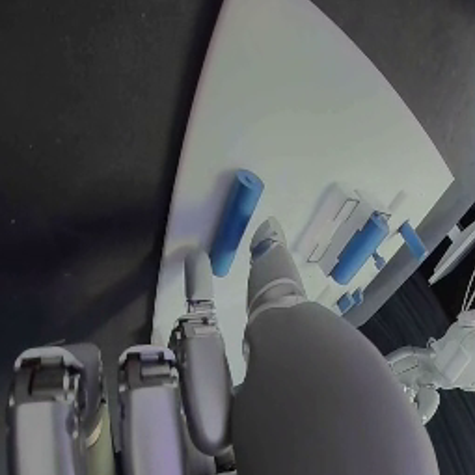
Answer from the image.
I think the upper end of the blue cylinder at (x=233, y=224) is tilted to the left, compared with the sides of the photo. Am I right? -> no
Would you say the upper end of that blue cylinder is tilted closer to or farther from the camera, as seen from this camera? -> closer
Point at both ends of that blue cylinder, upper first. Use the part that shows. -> (x=254, y=174) and (x=213, y=274)
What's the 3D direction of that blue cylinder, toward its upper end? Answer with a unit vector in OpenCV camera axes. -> (0.38, -0.72, -0.58)
